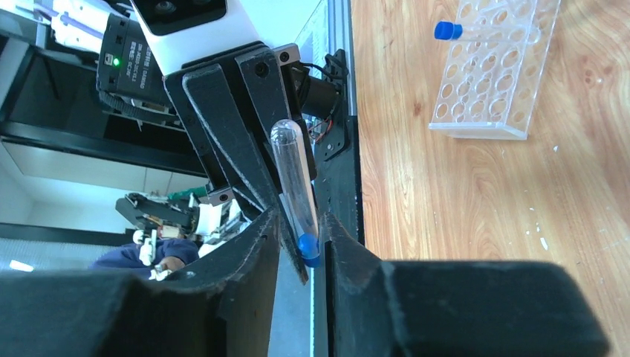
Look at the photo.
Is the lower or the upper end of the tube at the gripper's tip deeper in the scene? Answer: the lower end
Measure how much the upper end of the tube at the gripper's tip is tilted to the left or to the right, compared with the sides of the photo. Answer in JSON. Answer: {"direction": "left", "degrees": 11}
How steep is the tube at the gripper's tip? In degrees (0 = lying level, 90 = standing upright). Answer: 32 deg
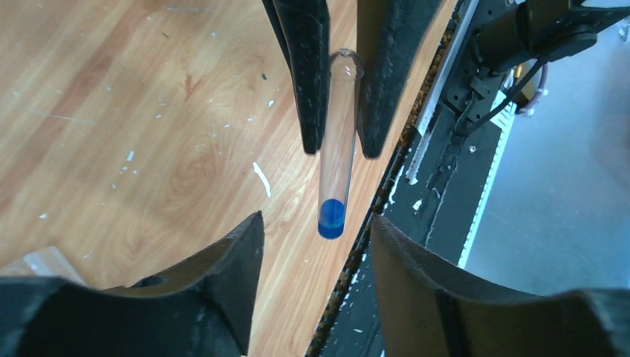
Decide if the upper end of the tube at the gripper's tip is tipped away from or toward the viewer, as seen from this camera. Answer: toward
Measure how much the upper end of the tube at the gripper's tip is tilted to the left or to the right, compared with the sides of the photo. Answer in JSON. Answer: {"direction": "right", "degrees": 6}
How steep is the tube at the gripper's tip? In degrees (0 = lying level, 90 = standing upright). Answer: 47 deg
